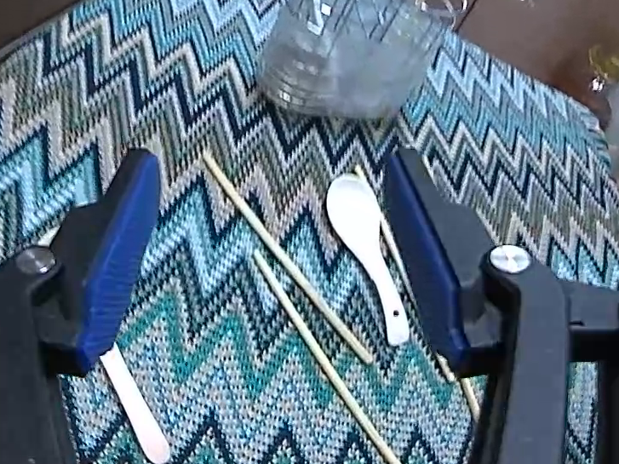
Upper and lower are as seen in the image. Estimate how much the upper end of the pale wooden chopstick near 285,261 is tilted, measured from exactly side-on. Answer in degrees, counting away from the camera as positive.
10
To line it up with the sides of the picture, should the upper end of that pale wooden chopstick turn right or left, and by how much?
Turn it 39° right
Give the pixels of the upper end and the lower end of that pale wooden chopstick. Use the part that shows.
202,152 and 371,363
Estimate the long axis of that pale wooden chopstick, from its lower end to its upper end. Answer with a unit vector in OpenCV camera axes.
[-0.62, -0.77, 0.19]
